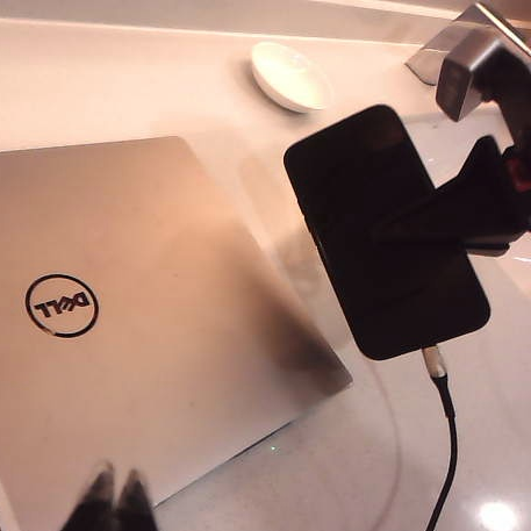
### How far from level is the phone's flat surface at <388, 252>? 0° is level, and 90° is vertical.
57°

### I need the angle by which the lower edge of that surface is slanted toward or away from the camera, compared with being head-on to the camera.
5° toward the camera

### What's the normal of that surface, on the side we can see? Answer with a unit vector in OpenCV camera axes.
(-0.22, -0.07, -0.97)

